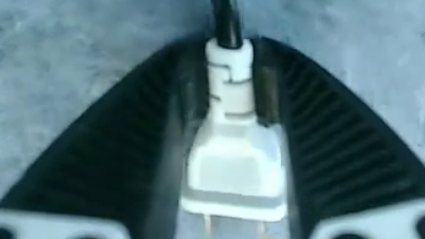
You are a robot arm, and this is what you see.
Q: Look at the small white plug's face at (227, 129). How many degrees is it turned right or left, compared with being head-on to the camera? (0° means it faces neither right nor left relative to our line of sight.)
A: Left by 3 degrees
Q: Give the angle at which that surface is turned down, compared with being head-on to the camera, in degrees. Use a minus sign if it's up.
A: 30
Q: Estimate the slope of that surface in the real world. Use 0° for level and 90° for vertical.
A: 12 degrees
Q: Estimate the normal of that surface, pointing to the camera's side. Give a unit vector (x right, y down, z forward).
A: [-0.08, 0.48, -0.87]
